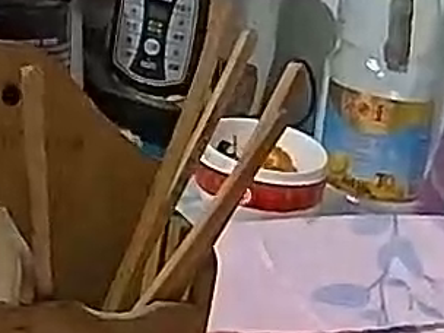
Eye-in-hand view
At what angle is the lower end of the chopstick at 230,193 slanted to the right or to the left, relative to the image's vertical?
Left by 32°

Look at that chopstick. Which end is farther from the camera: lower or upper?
Lower

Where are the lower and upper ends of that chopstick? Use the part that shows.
147,316 and 305,67

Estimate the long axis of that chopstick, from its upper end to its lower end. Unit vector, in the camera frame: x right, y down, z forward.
x=-0.53, y=0.79, z=0.31

